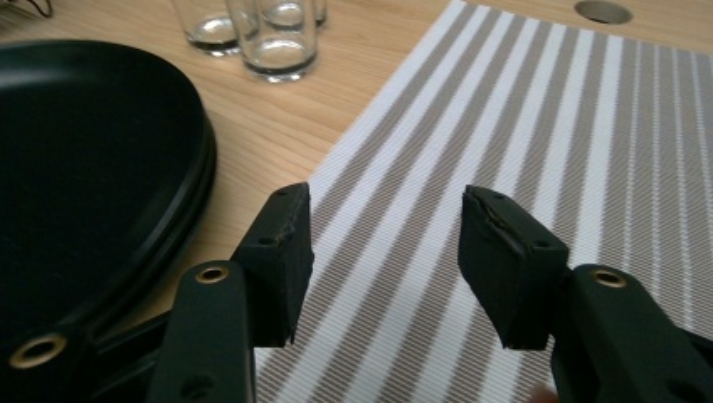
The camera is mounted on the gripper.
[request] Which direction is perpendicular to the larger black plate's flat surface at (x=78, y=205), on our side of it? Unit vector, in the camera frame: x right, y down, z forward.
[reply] [-0.02, -0.59, -0.81]
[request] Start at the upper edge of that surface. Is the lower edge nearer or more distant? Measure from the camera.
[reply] Nearer
